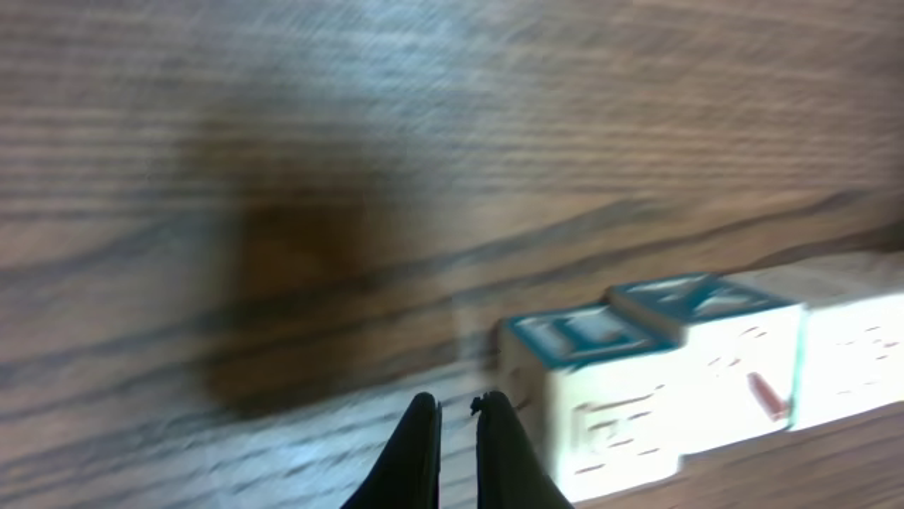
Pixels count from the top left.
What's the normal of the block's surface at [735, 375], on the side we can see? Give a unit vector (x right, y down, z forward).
(0.25, 0.15, -0.96)

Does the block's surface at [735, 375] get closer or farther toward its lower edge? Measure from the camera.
farther

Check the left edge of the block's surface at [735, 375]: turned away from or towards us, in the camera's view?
towards

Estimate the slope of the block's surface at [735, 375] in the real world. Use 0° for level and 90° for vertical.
2°

